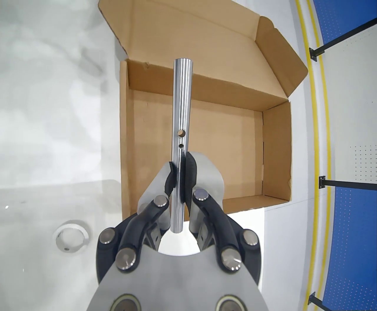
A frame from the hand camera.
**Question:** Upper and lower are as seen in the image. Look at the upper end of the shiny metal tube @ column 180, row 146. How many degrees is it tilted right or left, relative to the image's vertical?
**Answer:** Right by 2 deg

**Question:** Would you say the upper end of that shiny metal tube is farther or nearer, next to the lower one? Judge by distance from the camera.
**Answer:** Nearer

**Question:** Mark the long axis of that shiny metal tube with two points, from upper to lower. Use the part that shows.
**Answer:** column 183, row 58 and column 177, row 233

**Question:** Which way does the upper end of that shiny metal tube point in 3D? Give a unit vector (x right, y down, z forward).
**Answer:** x=0.05, y=-0.97, z=-0.26

